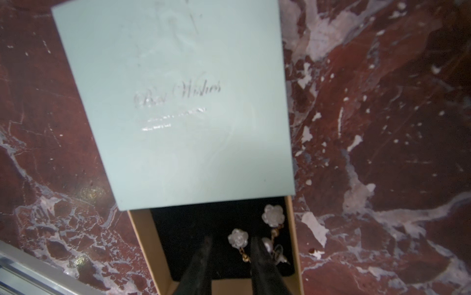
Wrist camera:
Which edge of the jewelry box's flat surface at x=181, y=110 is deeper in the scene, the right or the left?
left
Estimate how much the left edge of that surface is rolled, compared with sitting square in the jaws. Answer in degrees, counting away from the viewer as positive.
8
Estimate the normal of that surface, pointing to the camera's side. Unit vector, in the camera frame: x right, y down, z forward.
x=-0.11, y=0.23, z=-0.97
